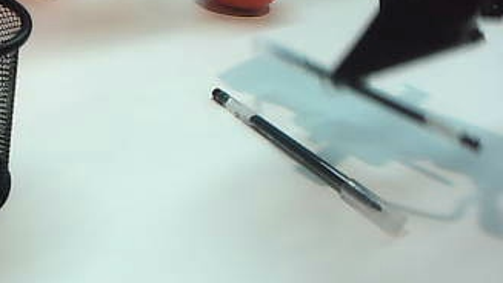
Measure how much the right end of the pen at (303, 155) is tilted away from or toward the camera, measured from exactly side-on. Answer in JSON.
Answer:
{"direction": "toward", "degrees": 31}
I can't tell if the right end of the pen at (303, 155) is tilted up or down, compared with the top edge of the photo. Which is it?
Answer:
down
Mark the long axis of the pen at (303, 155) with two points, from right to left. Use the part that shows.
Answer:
(404, 229) and (213, 89)
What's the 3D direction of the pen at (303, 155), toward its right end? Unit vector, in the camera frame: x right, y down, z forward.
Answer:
(0.65, 0.52, -0.55)
